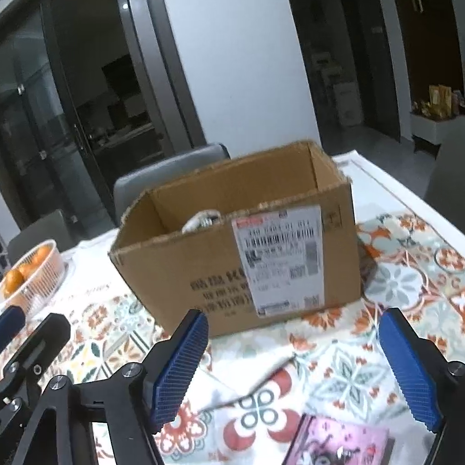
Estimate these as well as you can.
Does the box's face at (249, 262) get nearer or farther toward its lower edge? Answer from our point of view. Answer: Farther.
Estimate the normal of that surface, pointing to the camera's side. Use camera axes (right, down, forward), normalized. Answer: (0.00, 0.56, -0.83)
